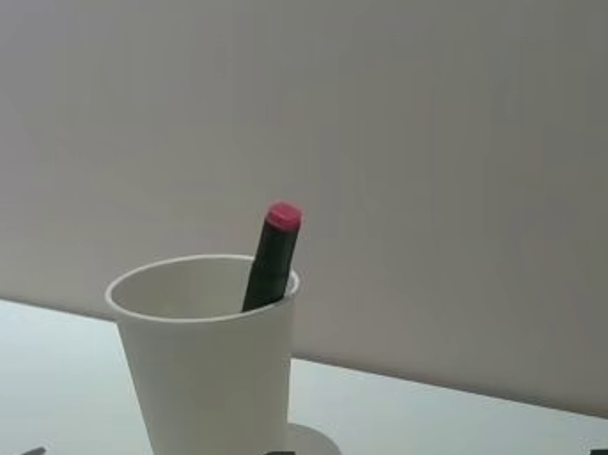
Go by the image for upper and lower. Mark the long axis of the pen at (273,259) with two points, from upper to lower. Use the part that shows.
(290,203) and (257,314)
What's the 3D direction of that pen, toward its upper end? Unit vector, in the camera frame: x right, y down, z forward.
x=0.27, y=-0.83, z=-0.48
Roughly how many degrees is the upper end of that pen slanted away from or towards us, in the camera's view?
towards by 32 degrees
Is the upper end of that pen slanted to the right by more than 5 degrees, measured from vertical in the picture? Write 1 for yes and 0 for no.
1
